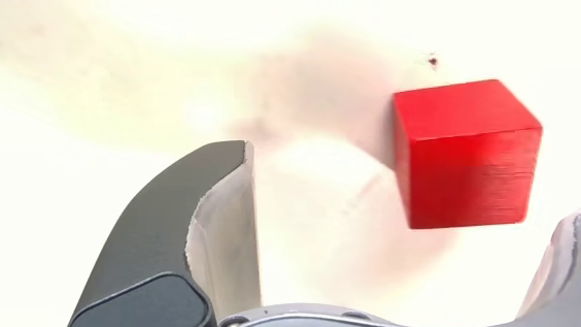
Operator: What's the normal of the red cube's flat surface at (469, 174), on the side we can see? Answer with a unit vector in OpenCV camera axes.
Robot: (-0.06, 0.52, -0.86)
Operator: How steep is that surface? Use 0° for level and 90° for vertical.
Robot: 0 deg
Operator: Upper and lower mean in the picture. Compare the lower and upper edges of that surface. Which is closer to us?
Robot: the upper edge
